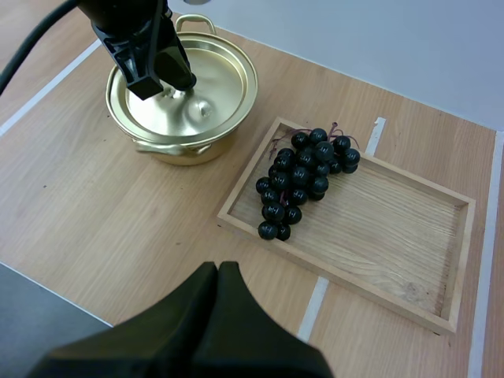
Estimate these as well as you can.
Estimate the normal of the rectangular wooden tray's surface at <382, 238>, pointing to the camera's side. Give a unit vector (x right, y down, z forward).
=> [0.03, -0.46, -0.89]
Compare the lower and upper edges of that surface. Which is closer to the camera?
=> the lower edge
